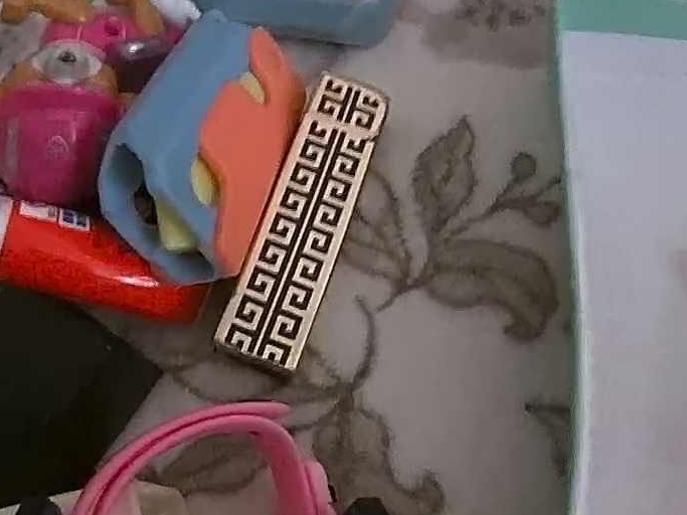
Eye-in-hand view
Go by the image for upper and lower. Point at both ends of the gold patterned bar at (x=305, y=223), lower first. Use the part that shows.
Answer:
(x=252, y=366) and (x=354, y=81)
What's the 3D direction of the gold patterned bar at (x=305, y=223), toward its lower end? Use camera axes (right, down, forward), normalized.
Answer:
x=-0.30, y=0.88, z=-0.36
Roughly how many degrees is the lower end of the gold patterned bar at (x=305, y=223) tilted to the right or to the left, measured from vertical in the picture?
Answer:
20 degrees to the left
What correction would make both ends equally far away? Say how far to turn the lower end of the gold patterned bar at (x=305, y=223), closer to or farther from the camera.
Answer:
turn it 25 degrees farther from the camera
